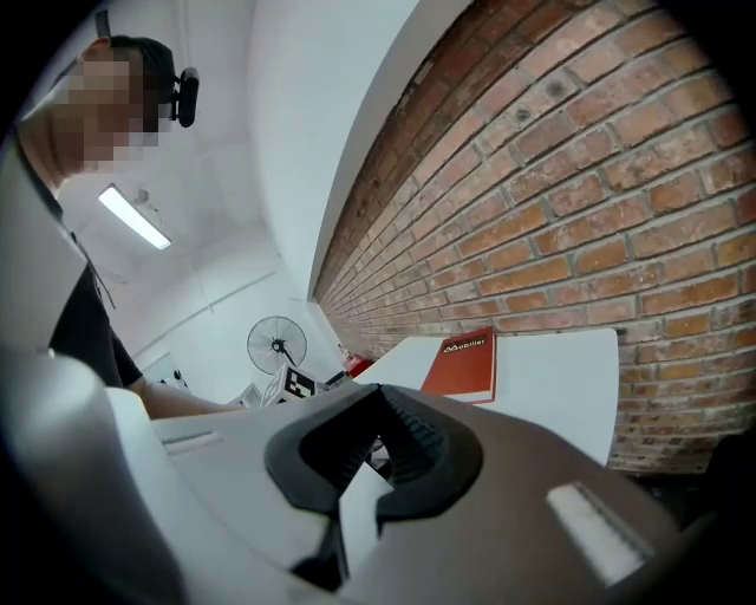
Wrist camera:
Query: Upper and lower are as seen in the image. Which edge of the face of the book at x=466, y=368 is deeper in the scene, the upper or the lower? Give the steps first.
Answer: Normal (right, down, forward): x=-0.52, y=-0.85, z=-0.09
Result: Upper
